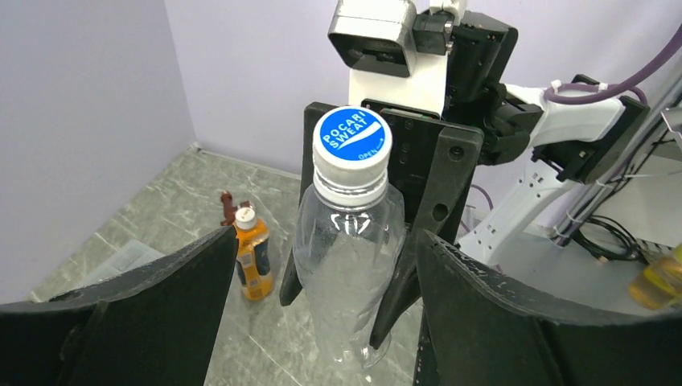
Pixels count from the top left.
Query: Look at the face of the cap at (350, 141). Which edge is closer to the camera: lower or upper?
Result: The lower edge.
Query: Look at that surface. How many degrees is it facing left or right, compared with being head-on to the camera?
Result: 5° right.
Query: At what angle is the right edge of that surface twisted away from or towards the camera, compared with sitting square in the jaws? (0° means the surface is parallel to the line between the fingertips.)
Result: 2° away from the camera.
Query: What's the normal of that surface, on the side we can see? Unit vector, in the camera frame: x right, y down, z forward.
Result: [0.05, -0.48, -0.88]
